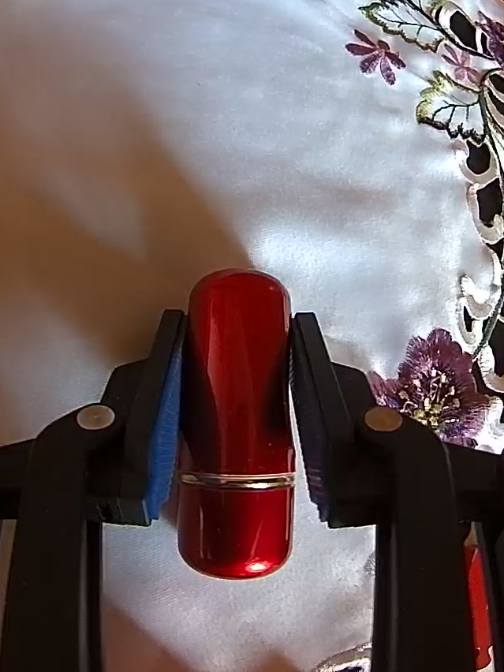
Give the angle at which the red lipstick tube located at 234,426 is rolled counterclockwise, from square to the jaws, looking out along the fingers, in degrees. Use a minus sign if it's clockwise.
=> 0
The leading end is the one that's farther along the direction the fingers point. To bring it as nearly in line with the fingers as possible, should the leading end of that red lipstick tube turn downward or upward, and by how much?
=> turn it 48° down
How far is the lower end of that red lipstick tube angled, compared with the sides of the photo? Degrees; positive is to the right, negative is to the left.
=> -1
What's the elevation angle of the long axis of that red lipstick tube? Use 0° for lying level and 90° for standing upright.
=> 0°
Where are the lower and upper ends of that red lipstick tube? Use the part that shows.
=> 233,578 and 235,271
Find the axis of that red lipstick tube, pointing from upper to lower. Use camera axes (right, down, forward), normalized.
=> (0.00, 0.98, -0.19)
